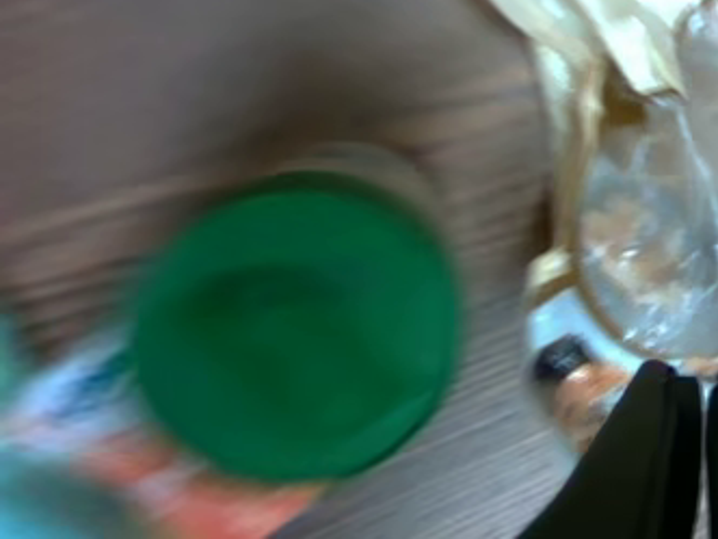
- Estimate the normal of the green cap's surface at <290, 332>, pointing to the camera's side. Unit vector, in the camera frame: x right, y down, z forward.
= [-0.08, 0.26, -0.96]
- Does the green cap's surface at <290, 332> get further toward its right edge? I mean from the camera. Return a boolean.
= False
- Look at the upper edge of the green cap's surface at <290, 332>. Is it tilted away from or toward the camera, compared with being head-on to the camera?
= Toward the camera.
